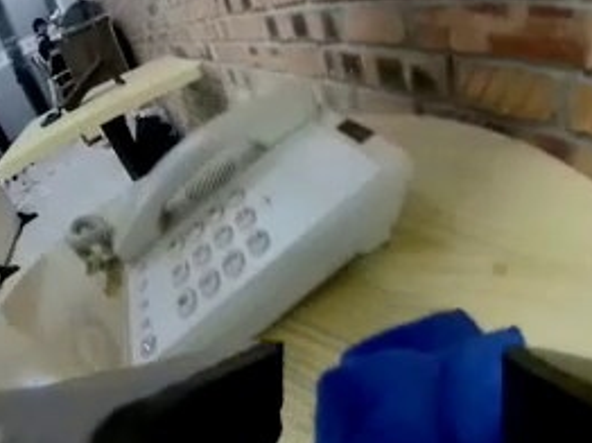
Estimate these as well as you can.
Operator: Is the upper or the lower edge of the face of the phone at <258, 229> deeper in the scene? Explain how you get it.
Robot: Normal (right, down, forward): x=-0.50, y=-0.57, z=-0.65
Result: upper
